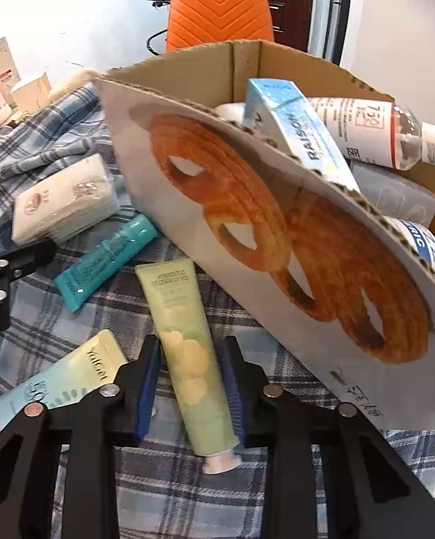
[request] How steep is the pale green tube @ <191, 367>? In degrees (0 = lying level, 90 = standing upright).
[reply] 1 degree.
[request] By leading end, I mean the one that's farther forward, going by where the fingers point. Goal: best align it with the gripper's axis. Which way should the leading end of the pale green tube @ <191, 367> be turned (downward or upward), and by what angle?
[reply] Turn it down by 50 degrees.
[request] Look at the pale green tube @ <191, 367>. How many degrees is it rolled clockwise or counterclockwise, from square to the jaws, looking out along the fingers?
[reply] CCW by 19 degrees.
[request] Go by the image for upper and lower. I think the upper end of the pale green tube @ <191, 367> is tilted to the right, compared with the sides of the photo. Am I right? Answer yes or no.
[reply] No.
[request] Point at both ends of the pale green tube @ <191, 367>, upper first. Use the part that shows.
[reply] <163, 259> and <221, 472>
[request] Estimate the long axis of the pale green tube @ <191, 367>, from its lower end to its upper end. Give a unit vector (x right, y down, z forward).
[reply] x=-0.30, y=-0.86, z=0.40
